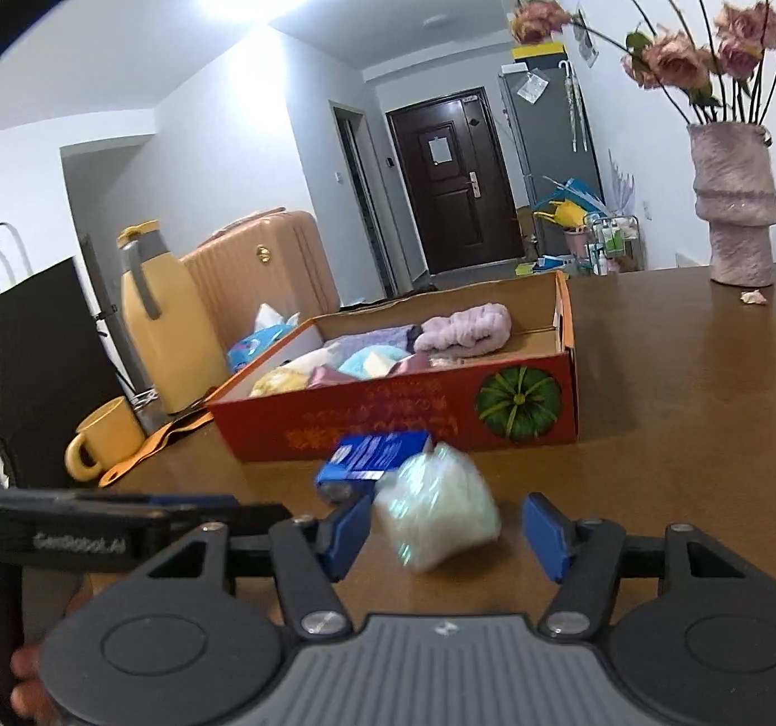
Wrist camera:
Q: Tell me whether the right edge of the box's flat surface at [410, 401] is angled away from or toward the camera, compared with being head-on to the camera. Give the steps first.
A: Normal (right, down, forward): [-0.32, 0.46, -0.83]
Result: toward
